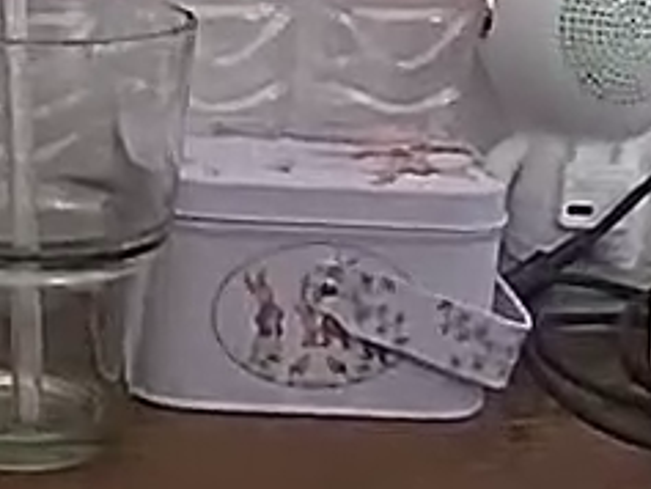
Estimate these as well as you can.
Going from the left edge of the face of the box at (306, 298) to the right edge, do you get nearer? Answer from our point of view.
no
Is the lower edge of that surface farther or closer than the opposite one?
farther
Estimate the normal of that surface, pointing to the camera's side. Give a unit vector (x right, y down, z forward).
(0.22, 0.18, -0.96)
